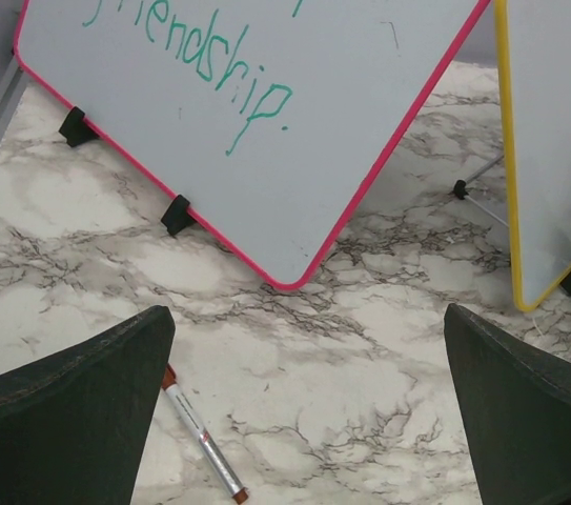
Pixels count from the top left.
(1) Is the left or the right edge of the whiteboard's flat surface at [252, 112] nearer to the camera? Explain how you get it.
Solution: Normal (right, down, forward): x=-0.50, y=0.12, z=-0.86
Result: The right edge.
